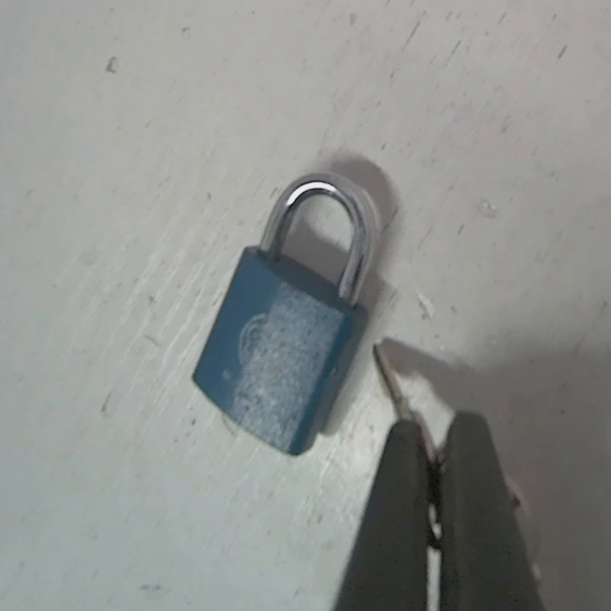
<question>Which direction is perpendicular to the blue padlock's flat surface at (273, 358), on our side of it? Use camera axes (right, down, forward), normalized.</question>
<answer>x=-0.48, y=0.06, z=-0.88</answer>
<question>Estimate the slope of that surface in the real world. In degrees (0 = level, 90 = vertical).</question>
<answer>3 degrees</answer>
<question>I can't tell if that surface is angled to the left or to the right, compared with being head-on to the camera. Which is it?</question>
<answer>left</answer>
